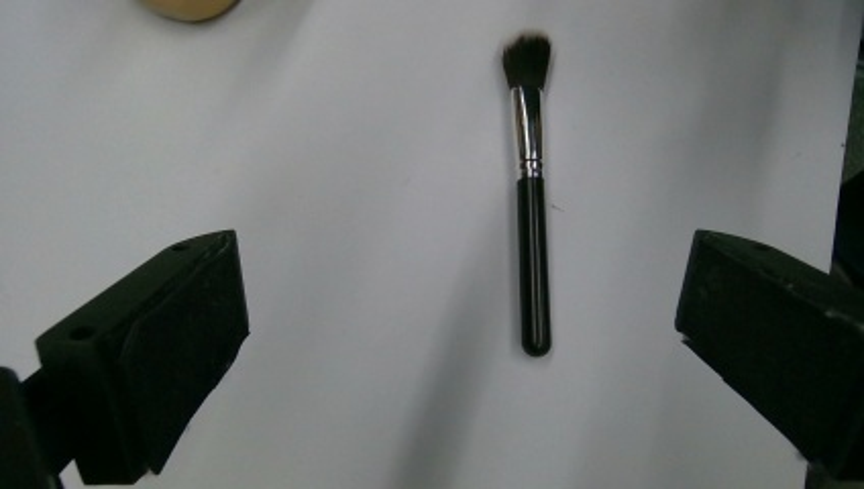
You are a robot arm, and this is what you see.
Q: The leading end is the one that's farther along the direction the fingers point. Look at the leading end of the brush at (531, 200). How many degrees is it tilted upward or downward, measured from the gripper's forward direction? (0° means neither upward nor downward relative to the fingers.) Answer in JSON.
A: {"direction": "up", "degrees": 57}
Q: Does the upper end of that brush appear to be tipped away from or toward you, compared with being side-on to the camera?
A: away
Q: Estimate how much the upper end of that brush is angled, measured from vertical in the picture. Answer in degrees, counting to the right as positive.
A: -2
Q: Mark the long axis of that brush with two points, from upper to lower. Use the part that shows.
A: (524, 36) and (536, 355)
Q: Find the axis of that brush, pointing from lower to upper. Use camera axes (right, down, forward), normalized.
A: [0.03, -0.96, 0.27]
